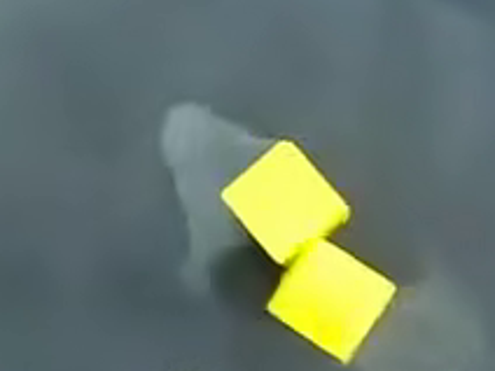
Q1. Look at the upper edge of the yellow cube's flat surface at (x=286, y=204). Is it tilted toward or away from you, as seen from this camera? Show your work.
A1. Normal (right, down, forward): x=-0.18, y=-0.18, z=-0.97
Result: away from me

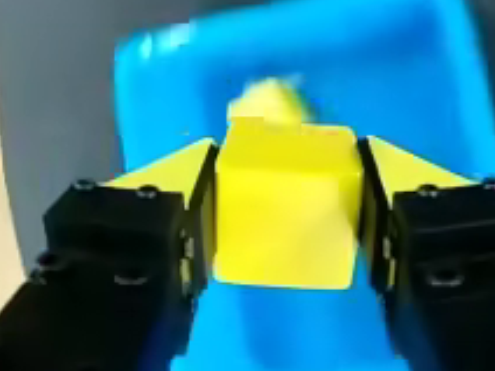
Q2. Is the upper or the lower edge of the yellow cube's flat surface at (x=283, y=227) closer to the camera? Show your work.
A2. Normal (right, down, forward): x=-0.14, y=0.43, z=-0.89
Result: the upper edge

